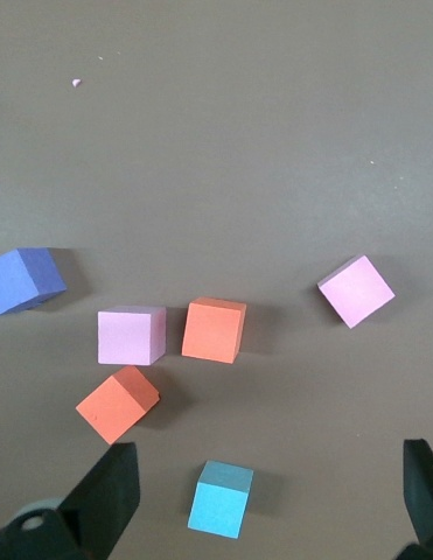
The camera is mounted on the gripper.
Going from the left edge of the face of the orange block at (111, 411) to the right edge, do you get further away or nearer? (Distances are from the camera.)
nearer
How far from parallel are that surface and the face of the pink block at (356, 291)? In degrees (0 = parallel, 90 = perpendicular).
3°
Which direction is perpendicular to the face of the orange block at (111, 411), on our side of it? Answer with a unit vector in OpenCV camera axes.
(-0.17, 0.04, -0.98)
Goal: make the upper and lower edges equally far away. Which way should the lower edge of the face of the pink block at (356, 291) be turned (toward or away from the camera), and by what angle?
turn it toward the camera by 5°
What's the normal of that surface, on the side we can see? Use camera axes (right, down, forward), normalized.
(-0.22, 0.06, -0.97)
